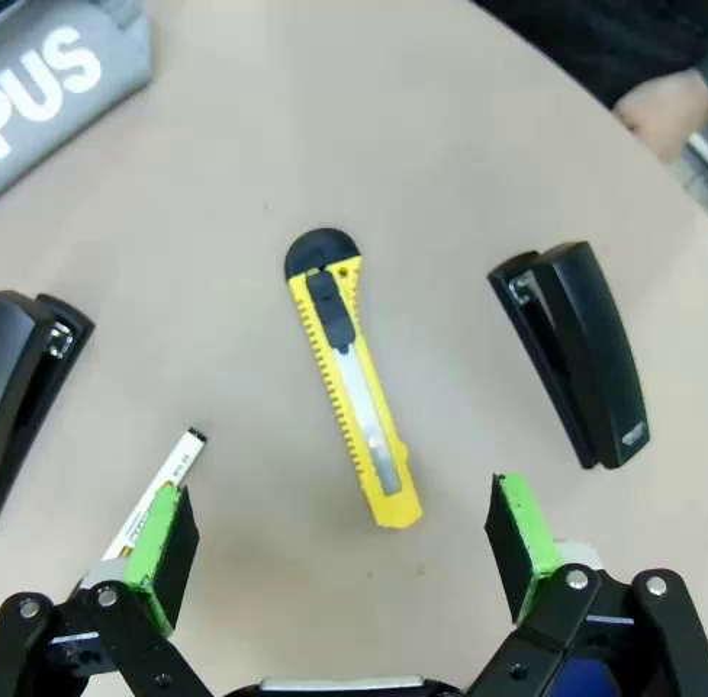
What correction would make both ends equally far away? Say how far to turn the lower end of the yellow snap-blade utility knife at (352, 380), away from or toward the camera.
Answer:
turn it 3° toward the camera
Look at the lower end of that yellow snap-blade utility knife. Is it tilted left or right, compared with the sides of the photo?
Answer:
right
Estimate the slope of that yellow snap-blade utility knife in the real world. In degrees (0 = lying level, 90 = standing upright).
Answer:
2°
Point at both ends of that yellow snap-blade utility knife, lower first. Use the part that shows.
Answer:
(399, 529) and (303, 233)
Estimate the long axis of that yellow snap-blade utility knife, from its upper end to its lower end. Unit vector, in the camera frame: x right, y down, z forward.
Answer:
[0.31, 0.95, 0.00]
